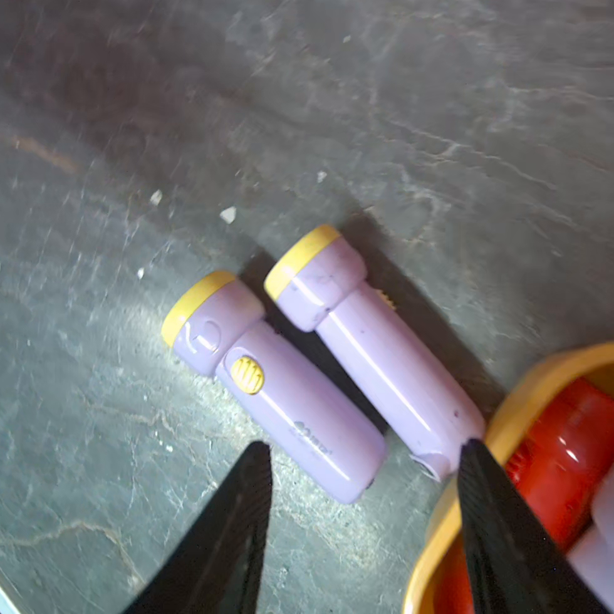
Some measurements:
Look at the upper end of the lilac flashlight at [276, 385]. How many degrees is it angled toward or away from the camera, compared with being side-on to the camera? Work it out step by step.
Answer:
Ends: upper [186, 292]; lower [371, 481]
Axis, lower to upper (right, down, forward): x=-0.74, y=-0.67, z=0.11
Result: 3° away from the camera
